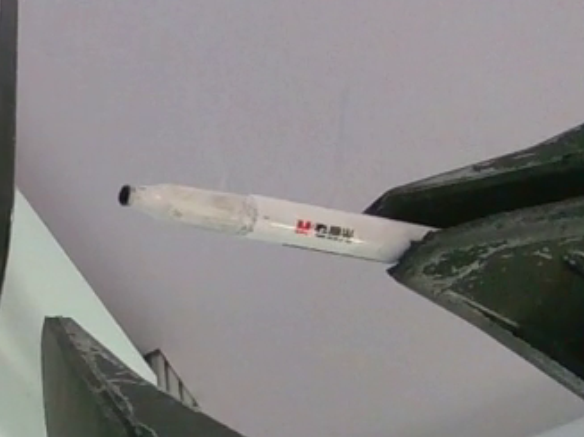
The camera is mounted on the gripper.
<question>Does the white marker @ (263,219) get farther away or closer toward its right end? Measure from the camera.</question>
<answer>farther away</answer>
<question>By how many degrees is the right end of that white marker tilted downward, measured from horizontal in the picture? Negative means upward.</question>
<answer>10</answer>
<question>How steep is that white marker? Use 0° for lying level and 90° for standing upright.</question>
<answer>35 degrees</answer>
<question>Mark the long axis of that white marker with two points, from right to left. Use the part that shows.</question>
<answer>(427,247) and (119,195)</answer>
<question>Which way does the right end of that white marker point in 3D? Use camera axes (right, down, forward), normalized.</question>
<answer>x=0.79, y=0.15, z=0.59</answer>
